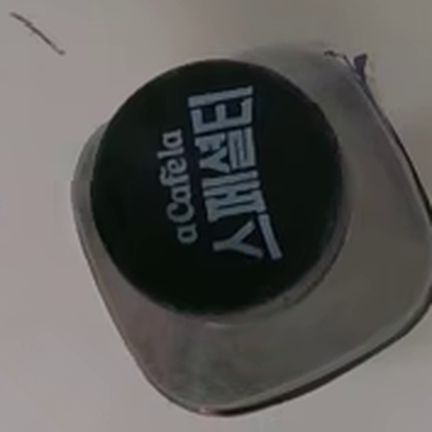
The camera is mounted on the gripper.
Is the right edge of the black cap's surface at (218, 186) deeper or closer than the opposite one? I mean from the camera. Closer
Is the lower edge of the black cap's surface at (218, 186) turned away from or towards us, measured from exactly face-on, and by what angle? 10 degrees towards
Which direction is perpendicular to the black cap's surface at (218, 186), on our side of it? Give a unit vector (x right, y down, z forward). (-0.16, -0.13, -0.98)
